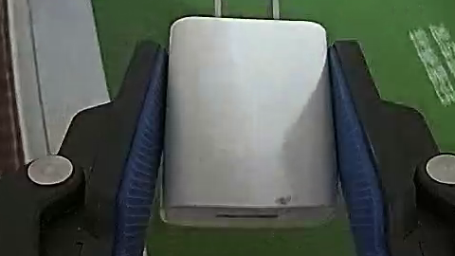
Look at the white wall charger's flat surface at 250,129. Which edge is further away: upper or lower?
The upper edge.

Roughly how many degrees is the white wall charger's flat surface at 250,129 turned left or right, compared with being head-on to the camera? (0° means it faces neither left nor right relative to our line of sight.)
Right by 6°.

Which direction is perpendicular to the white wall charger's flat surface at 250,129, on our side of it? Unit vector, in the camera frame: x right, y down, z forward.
[0.06, -0.24, -0.97]

